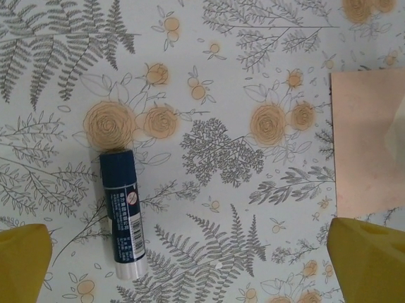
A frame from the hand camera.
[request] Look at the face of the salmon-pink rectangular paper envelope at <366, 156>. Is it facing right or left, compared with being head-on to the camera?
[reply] Right.
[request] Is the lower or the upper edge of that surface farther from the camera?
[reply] The lower edge.
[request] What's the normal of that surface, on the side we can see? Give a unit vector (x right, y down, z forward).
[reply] [0.39, 0.12, -0.91]
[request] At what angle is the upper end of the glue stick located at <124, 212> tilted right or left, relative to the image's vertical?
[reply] Left by 8°.
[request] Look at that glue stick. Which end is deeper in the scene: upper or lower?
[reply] The lower end.
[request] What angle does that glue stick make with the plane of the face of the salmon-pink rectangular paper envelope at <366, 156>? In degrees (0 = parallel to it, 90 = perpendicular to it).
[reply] 1°.
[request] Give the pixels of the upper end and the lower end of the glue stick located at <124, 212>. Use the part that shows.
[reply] <115, 151> and <134, 279>
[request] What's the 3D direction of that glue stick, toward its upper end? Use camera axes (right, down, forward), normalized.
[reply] [-0.11, -0.98, -0.15]
